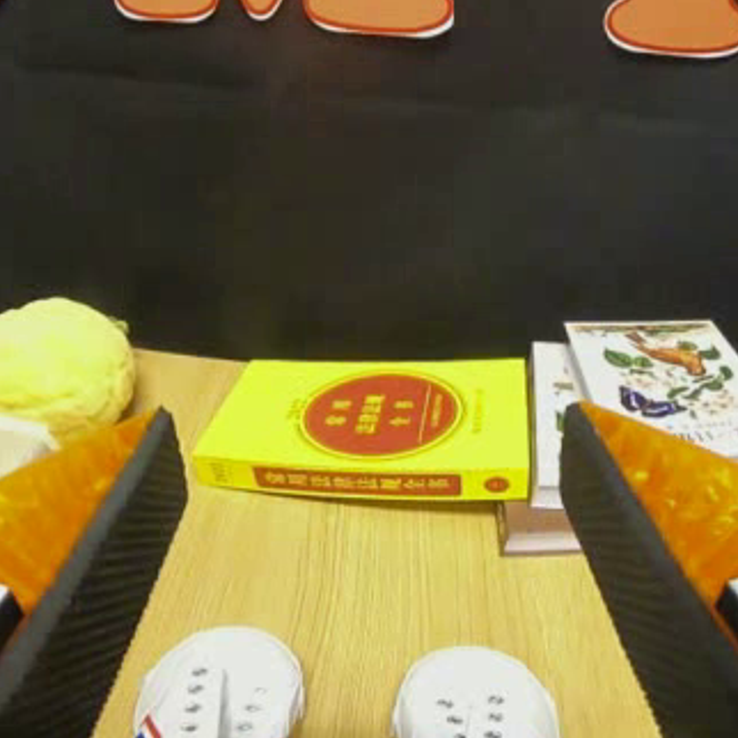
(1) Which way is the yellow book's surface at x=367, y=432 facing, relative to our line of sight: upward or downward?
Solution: Up
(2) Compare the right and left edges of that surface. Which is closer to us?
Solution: Right
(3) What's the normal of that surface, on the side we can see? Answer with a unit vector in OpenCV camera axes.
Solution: (-0.12, -0.80, -0.59)
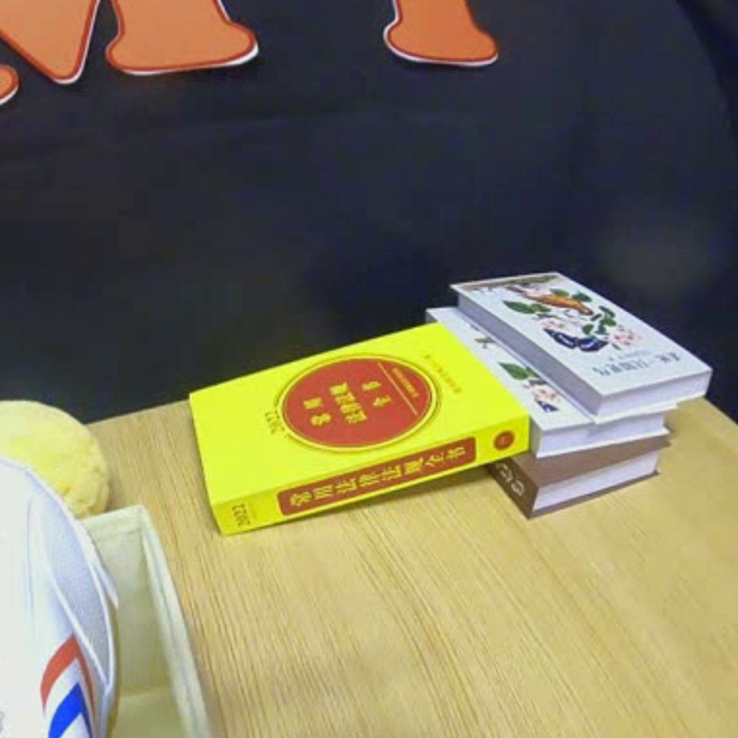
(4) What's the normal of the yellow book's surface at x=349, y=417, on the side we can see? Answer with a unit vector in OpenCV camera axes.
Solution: (-0.14, -0.81, -0.57)
